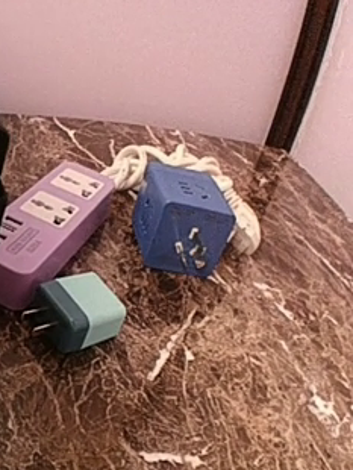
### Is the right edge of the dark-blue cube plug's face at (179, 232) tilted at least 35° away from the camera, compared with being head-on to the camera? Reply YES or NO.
NO

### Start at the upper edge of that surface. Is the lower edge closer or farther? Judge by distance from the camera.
farther

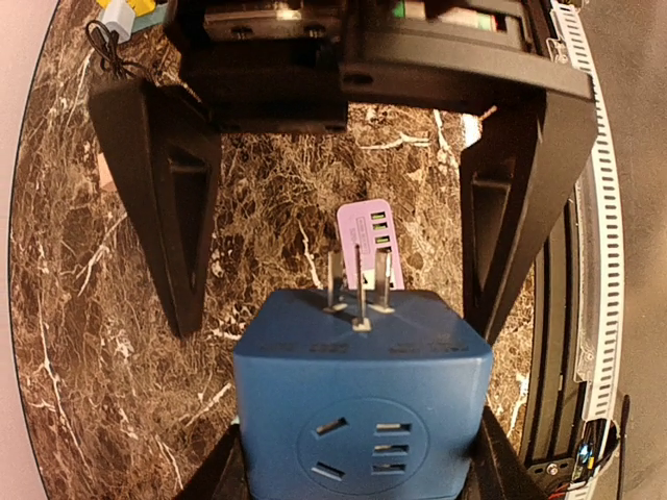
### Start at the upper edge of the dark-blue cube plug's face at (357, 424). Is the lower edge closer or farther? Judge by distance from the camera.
farther

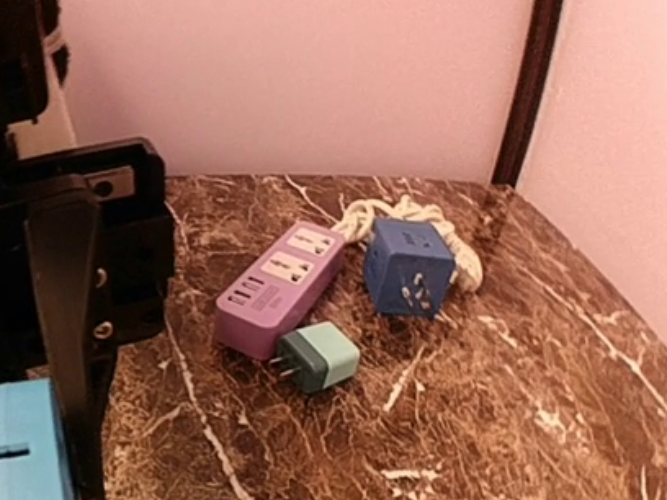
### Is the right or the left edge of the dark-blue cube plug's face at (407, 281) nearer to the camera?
left

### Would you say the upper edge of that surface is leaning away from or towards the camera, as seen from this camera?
towards

